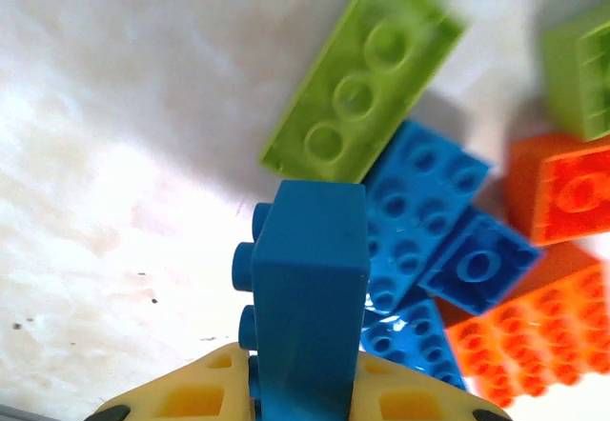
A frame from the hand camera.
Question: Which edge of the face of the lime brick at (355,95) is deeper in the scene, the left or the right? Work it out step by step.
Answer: Normal (right, down, forward): [0.10, 0.39, -0.92]
Result: right

